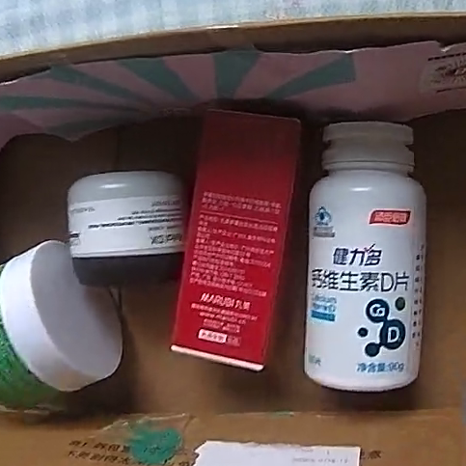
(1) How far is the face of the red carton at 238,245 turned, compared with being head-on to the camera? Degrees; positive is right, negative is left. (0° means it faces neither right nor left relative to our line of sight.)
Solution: -14
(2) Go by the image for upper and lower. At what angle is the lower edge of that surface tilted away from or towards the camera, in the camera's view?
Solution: Away by 2 degrees
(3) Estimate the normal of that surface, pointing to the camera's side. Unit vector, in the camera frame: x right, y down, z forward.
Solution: [-0.24, 0.01, -0.97]
